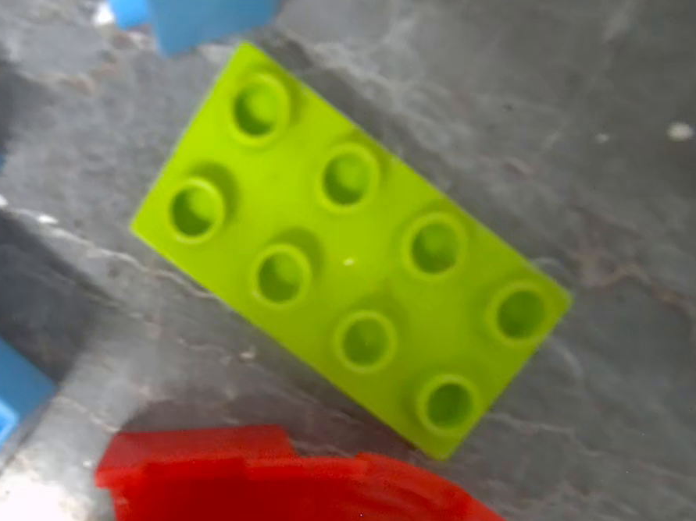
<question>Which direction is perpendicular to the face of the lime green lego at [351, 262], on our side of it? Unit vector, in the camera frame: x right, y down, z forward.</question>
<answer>(0.23, 0.00, -0.97)</answer>
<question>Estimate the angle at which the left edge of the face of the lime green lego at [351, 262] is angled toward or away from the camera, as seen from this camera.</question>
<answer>14 deg toward</answer>
